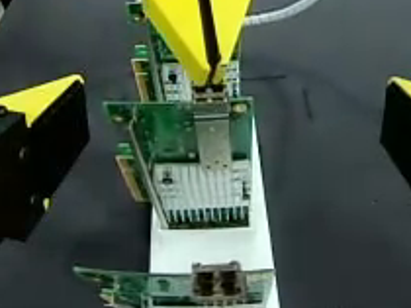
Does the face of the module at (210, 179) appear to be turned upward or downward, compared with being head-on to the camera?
Downward.
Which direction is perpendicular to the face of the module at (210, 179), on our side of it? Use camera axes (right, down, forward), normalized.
(-0.01, 0.83, -0.56)
